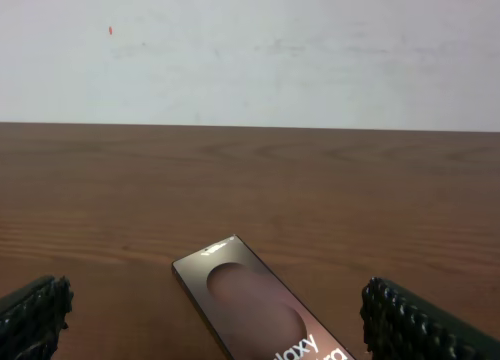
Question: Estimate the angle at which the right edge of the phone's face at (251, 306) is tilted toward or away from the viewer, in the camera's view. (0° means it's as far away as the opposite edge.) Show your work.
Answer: Normal (right, down, forward): [0.03, -0.83, -0.56]
Result: Away by 3°.

